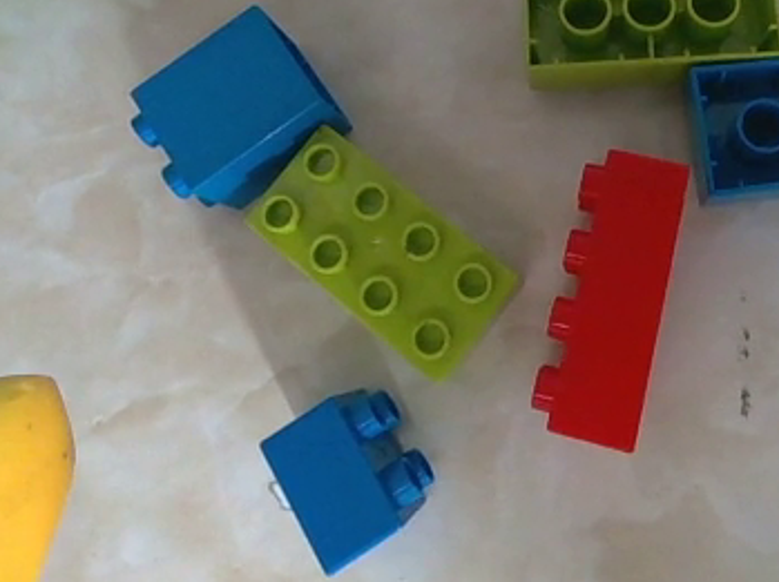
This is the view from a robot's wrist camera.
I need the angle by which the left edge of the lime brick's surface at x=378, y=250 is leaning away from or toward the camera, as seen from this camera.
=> Away from the camera by 11°
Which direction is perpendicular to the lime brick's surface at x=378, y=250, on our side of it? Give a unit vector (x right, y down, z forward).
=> [-0.19, -0.06, -0.98]
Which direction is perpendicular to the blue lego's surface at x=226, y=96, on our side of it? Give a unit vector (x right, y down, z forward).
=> [-0.21, -0.07, -0.98]
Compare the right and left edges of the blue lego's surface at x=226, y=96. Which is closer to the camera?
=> The right edge
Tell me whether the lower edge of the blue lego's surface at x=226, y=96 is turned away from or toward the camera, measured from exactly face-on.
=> Toward the camera
